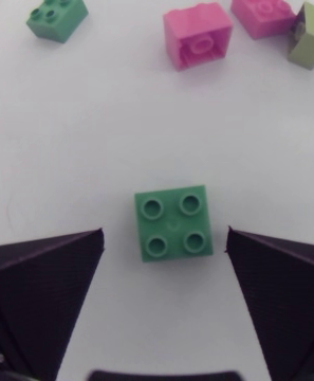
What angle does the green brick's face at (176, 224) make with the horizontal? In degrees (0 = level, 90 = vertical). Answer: 1°
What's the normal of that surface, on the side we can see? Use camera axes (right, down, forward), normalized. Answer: (-0.09, -0.03, -1.00)
